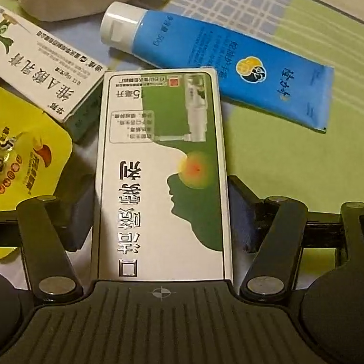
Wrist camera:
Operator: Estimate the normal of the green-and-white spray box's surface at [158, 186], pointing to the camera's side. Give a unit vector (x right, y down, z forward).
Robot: (0.00, -0.31, -0.95)
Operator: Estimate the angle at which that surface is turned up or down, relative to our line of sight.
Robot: Up by 17°.
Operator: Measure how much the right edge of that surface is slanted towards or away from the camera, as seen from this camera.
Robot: Towards the camera by 3°.
